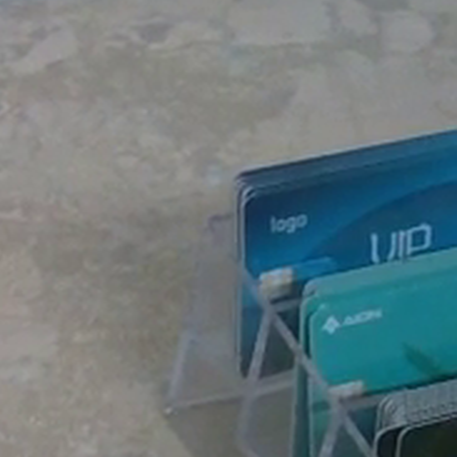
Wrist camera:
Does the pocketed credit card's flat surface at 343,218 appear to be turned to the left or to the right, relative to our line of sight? right
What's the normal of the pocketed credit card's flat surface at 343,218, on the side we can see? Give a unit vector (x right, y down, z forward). x=0.66, y=0.04, z=-0.75
